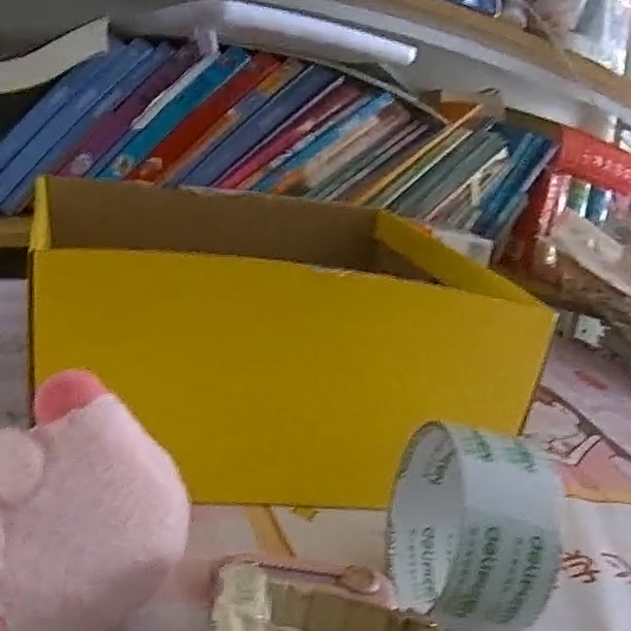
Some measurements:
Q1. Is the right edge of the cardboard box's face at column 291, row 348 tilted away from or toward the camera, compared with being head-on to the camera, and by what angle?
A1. Away from the camera by 17°.

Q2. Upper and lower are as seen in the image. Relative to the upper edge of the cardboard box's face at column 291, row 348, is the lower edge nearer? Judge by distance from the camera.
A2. No.

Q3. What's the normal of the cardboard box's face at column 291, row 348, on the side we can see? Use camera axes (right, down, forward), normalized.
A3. x=0.30, y=0.35, z=-0.89

